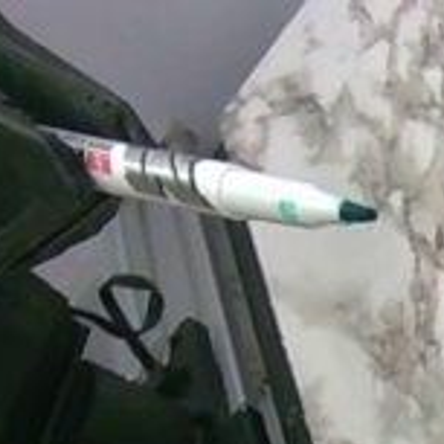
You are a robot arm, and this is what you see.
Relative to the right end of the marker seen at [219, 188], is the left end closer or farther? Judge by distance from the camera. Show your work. Ends: left [45, 153]; right [375, 219]
Axis, right to left (right, down, forward): [-0.63, -0.09, 0.77]
Result: farther
